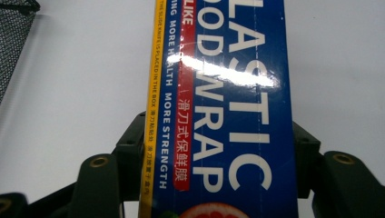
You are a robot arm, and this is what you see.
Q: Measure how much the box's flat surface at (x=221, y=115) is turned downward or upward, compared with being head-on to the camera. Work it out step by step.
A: Normal (right, down, forward): [0.01, -0.23, -0.97]
Result: Up by 12°
